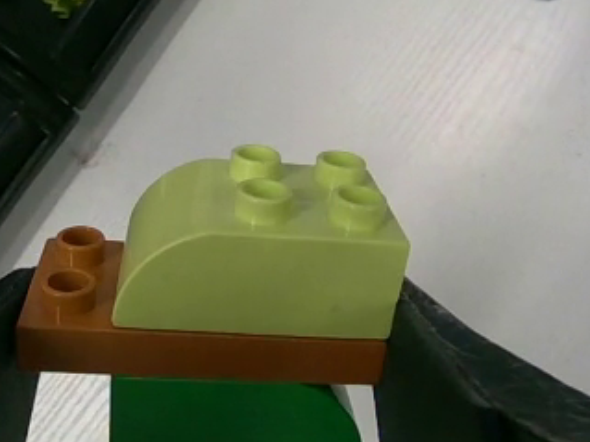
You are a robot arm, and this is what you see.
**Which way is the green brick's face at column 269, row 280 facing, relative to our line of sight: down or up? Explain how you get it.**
Normal (right, down, forward): x=0.12, y=0.46, z=-0.88
Result: down

